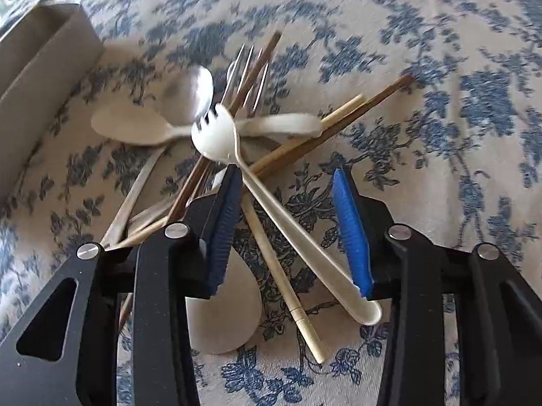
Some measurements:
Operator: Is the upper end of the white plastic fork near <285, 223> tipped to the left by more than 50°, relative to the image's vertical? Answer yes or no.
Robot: no
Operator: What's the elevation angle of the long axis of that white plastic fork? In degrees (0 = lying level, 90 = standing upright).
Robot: 13°
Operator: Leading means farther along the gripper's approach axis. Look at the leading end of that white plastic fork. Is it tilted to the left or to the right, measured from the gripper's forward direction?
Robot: to the left
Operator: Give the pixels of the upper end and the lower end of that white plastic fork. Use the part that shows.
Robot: <202, 115> and <376, 322>
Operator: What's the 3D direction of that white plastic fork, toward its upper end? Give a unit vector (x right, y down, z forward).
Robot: (-0.62, -0.78, 0.13)
